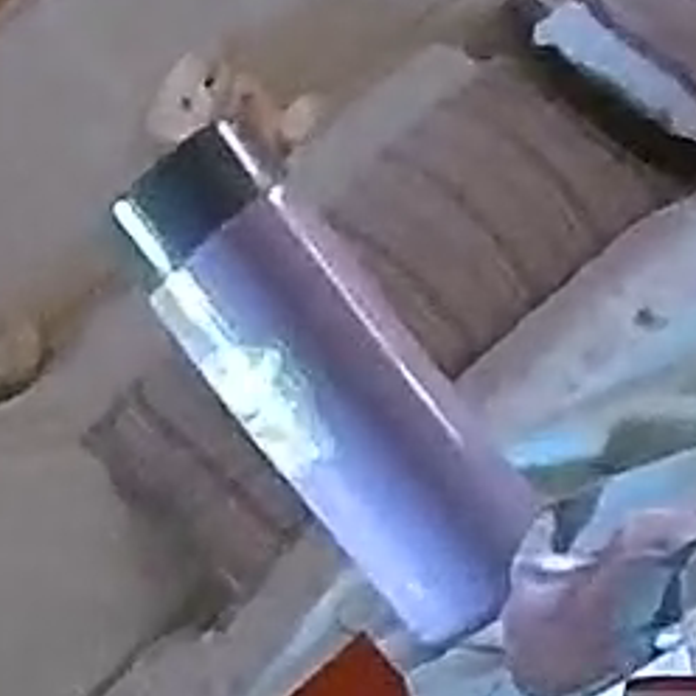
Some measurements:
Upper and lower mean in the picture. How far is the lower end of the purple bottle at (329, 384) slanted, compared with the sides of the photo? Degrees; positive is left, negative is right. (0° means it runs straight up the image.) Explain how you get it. Ends: lower (503, 611); upper (164, 155)
Result: -37
